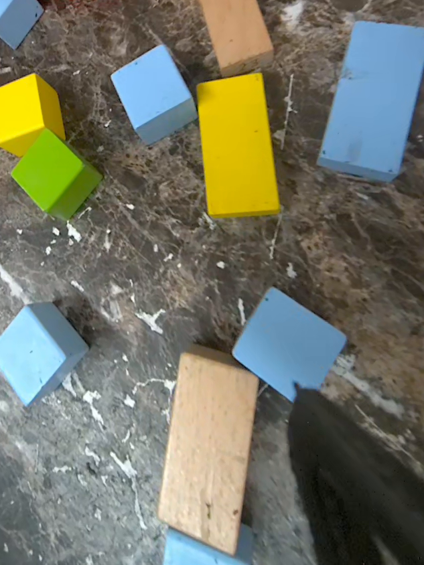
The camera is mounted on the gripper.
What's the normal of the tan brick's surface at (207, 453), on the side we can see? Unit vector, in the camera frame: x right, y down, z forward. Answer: [-0.09, 0.00, -1.00]
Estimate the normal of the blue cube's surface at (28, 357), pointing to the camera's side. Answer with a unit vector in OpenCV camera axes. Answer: [-0.07, 0.01, -1.00]
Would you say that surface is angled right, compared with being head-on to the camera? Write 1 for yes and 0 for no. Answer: 0
